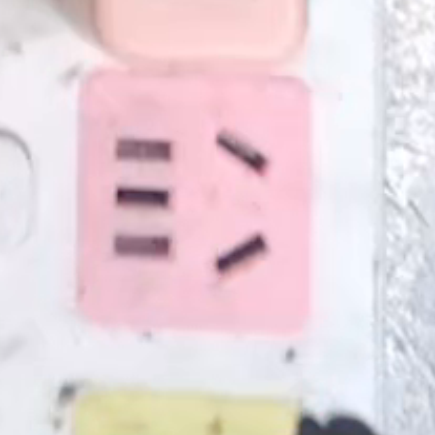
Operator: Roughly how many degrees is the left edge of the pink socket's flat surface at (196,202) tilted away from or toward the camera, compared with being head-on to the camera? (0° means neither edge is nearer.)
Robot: toward by 10°
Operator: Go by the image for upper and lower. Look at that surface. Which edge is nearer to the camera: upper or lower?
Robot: upper
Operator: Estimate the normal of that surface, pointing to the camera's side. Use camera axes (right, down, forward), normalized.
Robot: [0.18, 0.22, -0.96]
